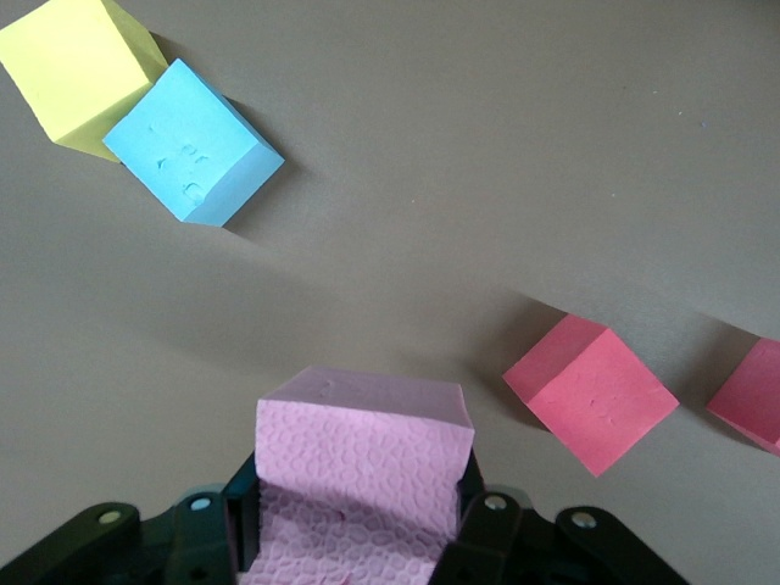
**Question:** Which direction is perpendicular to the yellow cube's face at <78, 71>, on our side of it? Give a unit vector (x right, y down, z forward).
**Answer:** x=-0.03, y=0.08, z=-1.00

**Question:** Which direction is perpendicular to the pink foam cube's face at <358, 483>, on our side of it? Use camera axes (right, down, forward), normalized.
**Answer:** x=-0.04, y=-0.10, z=-0.99

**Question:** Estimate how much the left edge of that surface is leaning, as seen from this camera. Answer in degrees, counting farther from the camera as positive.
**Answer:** 6

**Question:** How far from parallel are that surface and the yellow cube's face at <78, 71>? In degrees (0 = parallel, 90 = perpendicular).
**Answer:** 11 degrees

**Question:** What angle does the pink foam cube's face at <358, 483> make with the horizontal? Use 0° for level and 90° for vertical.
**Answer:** 11 degrees

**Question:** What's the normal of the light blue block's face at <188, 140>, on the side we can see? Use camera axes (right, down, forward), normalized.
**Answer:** x=-0.05, y=0.11, z=-0.99

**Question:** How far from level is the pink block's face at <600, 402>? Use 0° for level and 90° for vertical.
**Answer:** 1 degree

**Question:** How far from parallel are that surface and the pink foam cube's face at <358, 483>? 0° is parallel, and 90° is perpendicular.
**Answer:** 11 degrees

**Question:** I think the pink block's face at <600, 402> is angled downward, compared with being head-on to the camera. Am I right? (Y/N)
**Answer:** Y

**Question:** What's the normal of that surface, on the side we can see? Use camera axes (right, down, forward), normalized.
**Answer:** x=-0.05, y=0.09, z=-0.99

